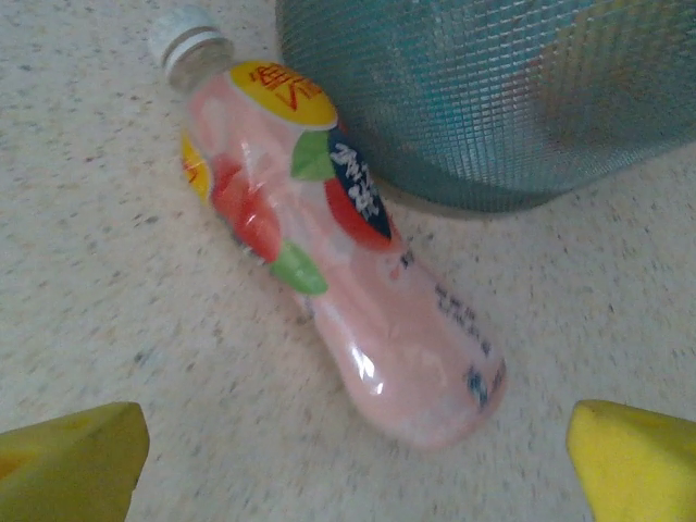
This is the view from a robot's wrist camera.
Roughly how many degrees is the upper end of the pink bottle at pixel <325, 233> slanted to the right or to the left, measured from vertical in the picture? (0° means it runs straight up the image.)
to the left by 34°
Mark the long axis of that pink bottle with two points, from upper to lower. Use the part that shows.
<173, 10> and <463, 435>
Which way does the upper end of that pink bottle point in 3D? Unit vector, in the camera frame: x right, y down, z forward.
[-0.56, -0.83, -0.02]
